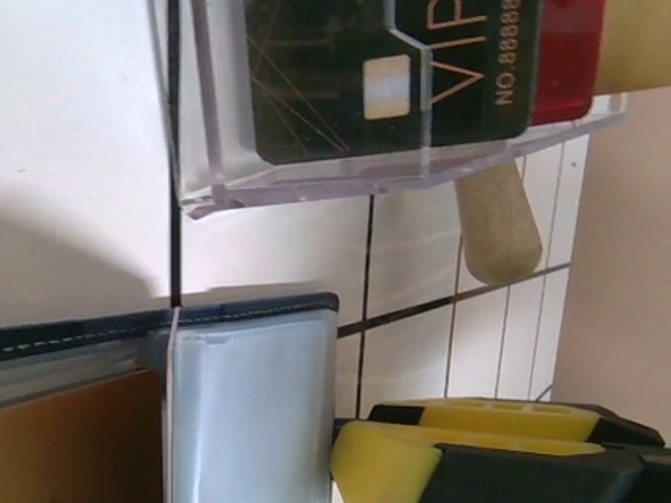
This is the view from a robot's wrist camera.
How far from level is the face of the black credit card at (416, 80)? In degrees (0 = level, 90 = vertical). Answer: 66°.
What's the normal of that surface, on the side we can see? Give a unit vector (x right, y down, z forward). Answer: (-0.04, 0.24, -0.97)
